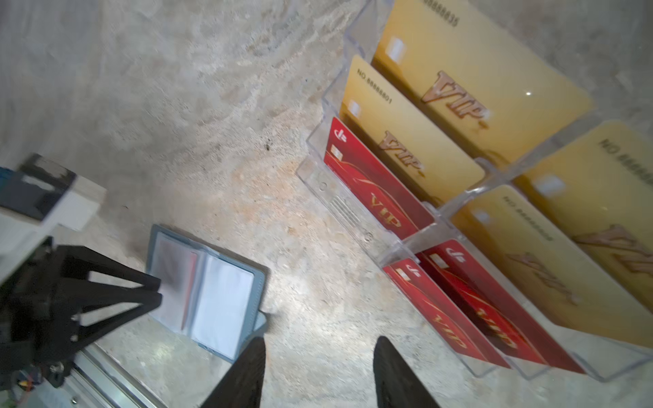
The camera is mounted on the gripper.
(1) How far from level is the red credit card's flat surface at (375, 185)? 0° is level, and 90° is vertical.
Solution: 61°
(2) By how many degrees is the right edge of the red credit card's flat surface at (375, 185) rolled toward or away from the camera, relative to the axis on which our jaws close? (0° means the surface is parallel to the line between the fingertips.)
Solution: 48° toward
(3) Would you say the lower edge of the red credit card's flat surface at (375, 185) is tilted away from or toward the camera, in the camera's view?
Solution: away
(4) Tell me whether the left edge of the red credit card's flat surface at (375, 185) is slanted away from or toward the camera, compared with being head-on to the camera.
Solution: away
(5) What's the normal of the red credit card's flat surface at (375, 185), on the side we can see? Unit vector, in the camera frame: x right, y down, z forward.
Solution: [-0.73, 0.59, -0.35]
